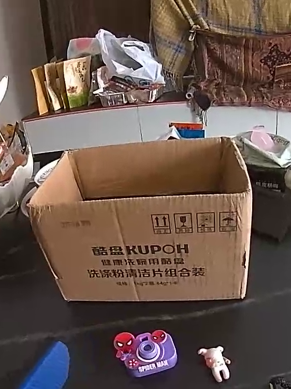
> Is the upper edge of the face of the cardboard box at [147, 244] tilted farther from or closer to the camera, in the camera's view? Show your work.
Normal (right, down, forward): (-0.14, 0.53, -0.84)
Result: Closer
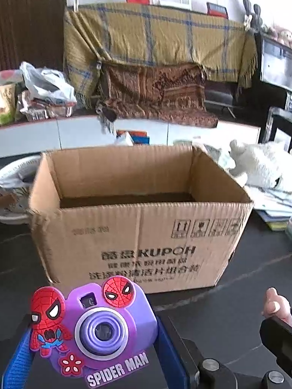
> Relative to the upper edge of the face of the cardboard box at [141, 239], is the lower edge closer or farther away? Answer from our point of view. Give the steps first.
Normal (right, down, forward): (0.20, 0.56, -0.81)
Result: Farther away
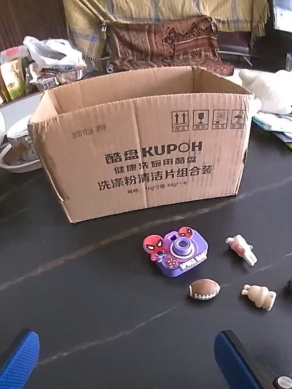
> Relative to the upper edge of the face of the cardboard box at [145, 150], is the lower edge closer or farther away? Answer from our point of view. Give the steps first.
Normal (right, down, forward): (0.17, 0.66, -0.73)
Result: Farther away
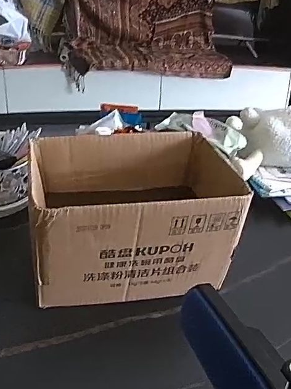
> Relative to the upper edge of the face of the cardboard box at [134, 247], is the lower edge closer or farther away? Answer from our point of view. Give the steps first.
Normal (right, down, forward): (0.25, 0.59, -0.77)
Result: Farther away
